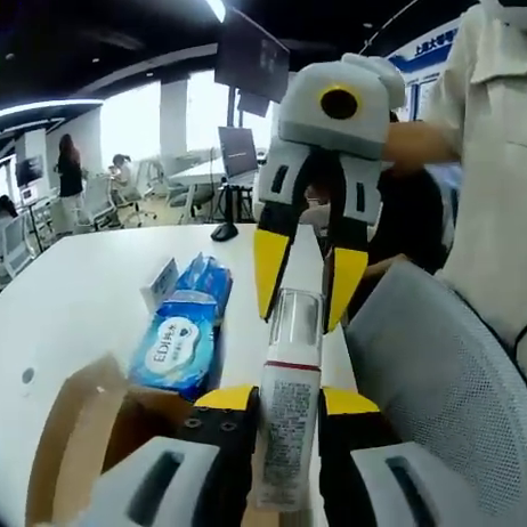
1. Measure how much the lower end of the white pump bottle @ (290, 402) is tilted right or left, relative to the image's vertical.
6 deg left
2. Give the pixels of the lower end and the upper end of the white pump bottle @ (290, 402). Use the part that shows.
(277, 511) and (300, 289)
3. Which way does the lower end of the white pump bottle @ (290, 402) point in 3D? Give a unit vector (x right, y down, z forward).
[-0.16, 0.77, -0.61]
